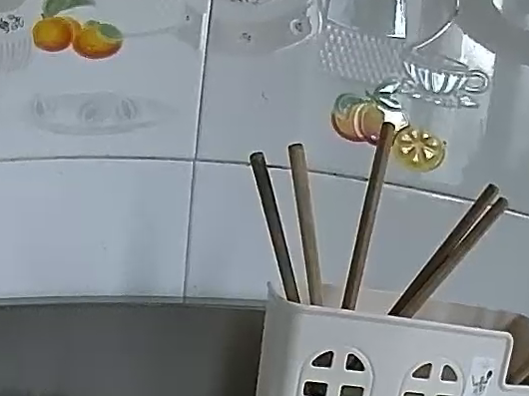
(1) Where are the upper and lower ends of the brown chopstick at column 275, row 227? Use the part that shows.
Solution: column 255, row 151 and column 294, row 303
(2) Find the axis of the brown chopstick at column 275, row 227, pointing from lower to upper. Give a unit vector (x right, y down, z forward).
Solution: [-0.22, -0.89, -0.41]
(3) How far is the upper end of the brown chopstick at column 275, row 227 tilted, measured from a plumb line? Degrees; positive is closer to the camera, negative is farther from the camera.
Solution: 23
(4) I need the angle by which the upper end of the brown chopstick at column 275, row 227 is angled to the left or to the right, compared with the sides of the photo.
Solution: 14 degrees left.
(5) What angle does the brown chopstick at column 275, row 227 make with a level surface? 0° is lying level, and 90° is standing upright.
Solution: 61 degrees.
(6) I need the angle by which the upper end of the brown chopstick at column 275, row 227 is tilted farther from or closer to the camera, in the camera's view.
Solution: 28 degrees closer.
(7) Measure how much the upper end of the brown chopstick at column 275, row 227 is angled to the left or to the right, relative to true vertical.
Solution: 19 degrees left.
